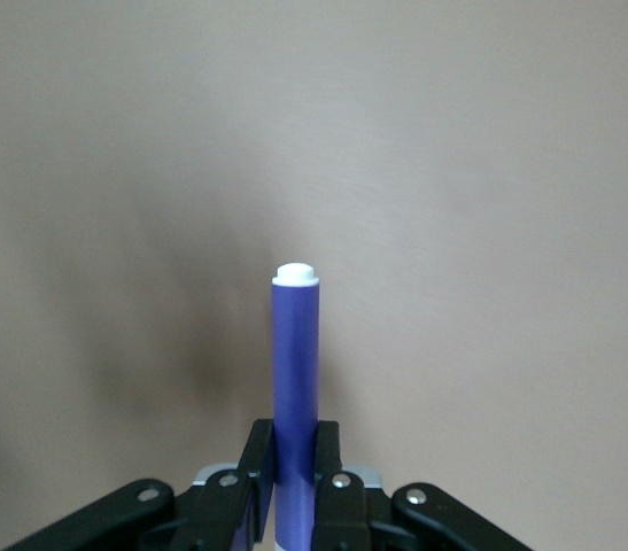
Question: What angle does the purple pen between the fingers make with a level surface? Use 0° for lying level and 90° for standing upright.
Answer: 1 degree

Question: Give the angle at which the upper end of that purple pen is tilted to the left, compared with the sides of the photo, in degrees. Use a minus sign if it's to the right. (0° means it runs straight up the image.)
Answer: 0

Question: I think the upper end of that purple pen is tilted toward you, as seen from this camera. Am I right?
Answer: Yes

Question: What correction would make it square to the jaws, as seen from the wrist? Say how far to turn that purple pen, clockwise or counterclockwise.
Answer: Turn it 2 degrees CCW

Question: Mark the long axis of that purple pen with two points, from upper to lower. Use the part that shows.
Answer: (295, 263) and (294, 550)

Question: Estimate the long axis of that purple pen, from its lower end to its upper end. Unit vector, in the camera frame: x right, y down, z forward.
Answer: x=0.01, y=-0.99, z=-0.10

